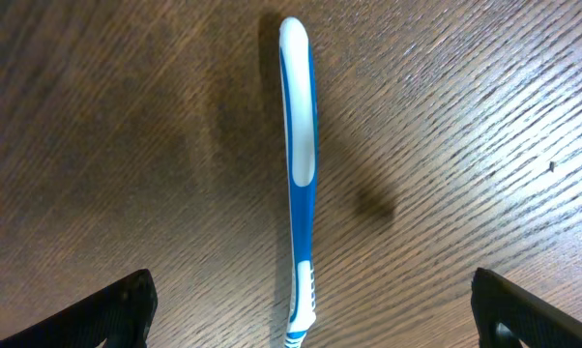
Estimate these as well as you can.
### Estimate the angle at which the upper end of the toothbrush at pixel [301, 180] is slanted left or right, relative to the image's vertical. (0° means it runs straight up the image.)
1 degree left.

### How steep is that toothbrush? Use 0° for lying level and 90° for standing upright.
1 degree.

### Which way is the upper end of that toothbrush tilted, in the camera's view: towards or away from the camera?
Towards the camera.

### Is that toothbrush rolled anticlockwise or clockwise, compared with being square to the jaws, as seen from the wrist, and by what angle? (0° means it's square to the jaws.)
1 degree anticlockwise.

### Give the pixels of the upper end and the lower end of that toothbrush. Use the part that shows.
[297, 17] and [304, 347]

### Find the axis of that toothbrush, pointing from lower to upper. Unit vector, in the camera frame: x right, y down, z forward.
[-0.03, -0.92, -0.39]

